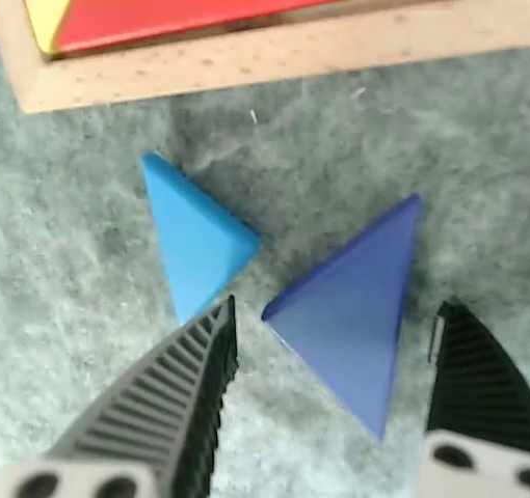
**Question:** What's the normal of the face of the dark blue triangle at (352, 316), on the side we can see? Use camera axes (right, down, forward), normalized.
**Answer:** (-0.20, 0.35, -0.92)

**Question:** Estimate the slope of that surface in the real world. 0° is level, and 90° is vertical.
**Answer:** 1 degree.

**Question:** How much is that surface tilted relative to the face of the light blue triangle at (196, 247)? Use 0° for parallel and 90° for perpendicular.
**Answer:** 2 degrees.

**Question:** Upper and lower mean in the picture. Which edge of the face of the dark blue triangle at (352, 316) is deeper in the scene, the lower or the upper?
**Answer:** Lower.

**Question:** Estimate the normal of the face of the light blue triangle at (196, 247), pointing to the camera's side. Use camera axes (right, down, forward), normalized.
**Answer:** (-0.23, 0.34, -0.91)

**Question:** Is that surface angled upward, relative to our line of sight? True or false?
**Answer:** False.

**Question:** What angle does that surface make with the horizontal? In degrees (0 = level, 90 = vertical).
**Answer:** 1 degree.

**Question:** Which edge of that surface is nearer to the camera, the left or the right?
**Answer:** Right.

